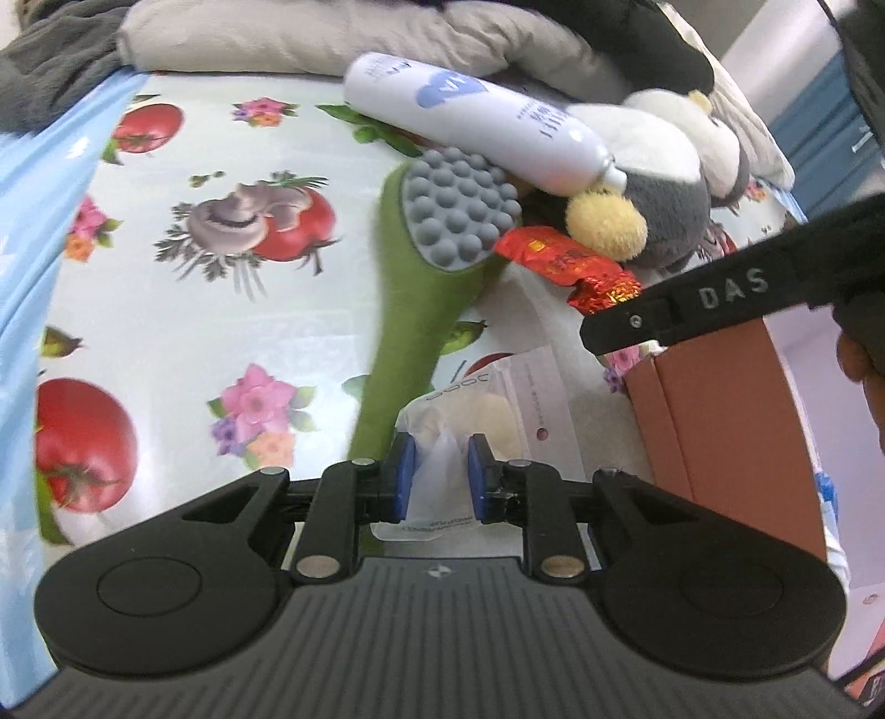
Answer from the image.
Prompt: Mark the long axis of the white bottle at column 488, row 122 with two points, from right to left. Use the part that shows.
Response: column 623, row 190 and column 346, row 72

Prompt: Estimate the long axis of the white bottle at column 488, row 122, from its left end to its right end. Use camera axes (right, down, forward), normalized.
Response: x=0.80, y=0.55, z=-0.21

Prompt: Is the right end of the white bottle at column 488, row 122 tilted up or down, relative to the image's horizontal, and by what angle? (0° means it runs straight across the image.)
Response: Down by 23 degrees

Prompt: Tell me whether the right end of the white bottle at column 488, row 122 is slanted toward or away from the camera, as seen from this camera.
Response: Toward the camera

